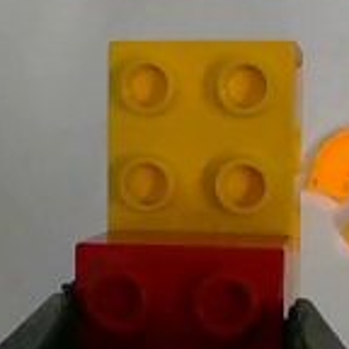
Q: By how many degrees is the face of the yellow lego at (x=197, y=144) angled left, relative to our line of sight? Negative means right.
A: 8
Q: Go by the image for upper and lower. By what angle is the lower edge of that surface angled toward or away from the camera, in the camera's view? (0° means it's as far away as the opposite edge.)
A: toward by 3 degrees
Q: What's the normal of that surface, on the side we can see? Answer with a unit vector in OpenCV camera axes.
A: (-0.17, -0.03, -0.99)
